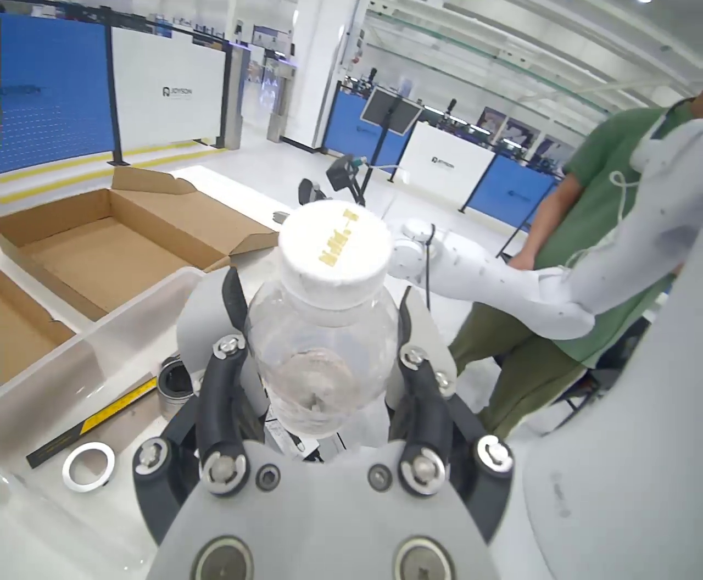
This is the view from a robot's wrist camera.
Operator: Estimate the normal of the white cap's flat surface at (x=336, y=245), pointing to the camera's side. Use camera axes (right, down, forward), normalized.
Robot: x=0.16, y=-0.52, z=-0.84
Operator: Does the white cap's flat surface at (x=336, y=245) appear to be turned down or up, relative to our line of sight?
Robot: up
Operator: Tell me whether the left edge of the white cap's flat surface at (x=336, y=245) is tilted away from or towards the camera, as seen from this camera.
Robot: towards
